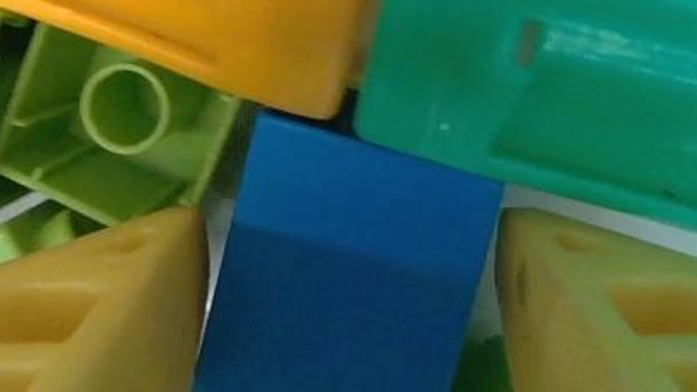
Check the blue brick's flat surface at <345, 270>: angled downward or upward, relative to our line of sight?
down
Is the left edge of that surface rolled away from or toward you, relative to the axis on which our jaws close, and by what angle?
4 degrees away
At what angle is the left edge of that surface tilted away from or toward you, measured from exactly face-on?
4 degrees away
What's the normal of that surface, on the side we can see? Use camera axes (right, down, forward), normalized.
(-0.06, 0.34, -0.94)
